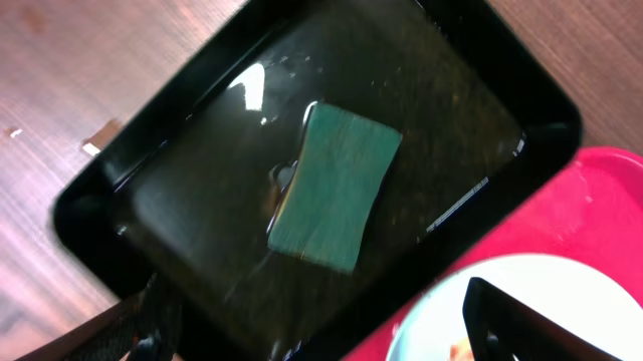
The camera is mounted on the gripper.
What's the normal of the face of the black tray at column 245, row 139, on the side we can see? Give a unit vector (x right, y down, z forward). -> (-0.01, 0.09, -1.00)
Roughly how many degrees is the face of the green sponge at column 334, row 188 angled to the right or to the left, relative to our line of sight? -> 2 degrees to the left
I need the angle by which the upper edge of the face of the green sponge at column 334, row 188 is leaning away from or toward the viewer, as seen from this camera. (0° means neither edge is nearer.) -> 8 degrees toward the viewer
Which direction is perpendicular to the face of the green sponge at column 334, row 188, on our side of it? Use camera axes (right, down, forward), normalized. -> (-0.08, 0.11, -0.99)
